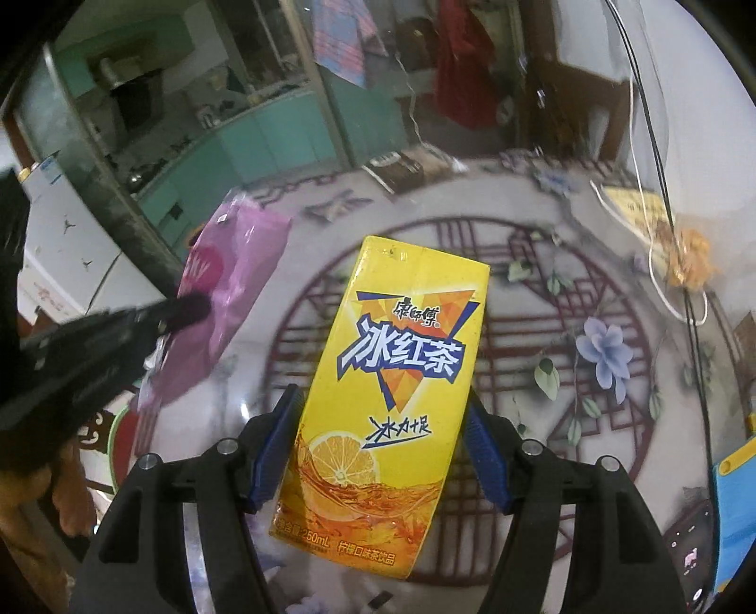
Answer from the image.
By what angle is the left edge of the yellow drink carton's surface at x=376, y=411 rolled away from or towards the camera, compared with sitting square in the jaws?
Away by 4 deg.
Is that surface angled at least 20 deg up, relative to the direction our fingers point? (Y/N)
Y
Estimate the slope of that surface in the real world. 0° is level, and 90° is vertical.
18 deg.
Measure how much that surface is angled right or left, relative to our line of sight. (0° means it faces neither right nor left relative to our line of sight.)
Left by 4 deg.
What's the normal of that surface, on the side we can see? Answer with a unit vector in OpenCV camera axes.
x=-0.07, y=-0.36, z=-0.93
